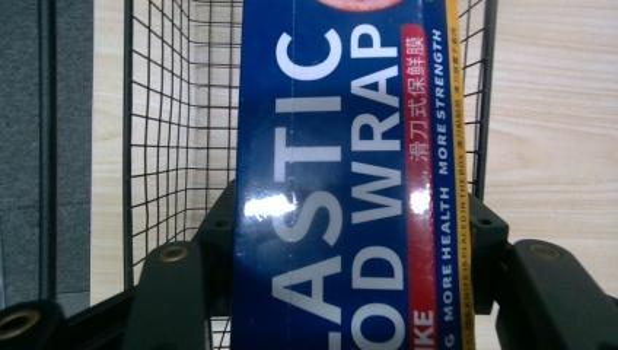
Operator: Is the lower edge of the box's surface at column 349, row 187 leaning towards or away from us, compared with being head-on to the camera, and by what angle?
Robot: 2° towards
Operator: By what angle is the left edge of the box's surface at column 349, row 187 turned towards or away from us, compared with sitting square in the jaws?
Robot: 4° away
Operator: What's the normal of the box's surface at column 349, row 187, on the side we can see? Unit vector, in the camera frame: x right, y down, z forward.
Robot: (-0.08, -0.08, -0.99)
